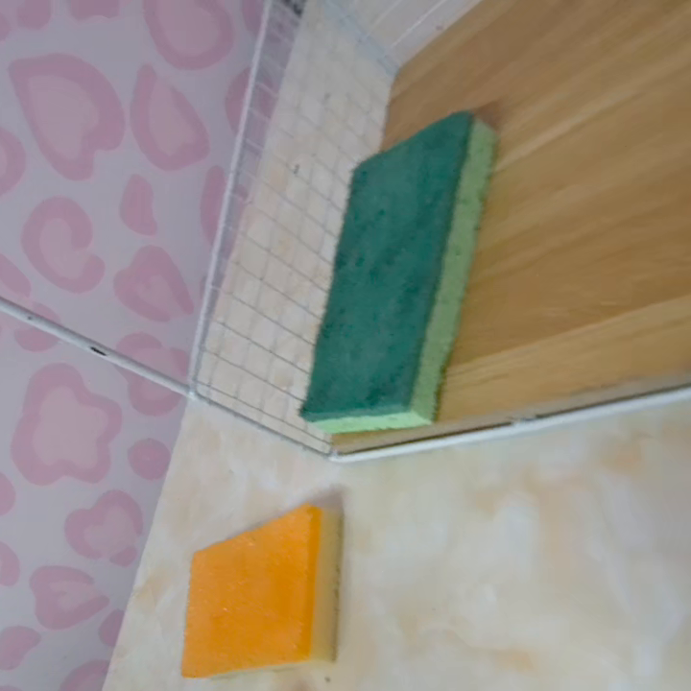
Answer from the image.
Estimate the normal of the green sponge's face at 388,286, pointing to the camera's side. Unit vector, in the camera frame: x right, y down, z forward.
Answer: [-0.76, -0.38, -0.53]
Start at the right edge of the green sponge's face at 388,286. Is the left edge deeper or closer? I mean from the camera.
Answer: Deeper
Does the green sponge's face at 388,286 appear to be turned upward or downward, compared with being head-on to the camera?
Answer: Up
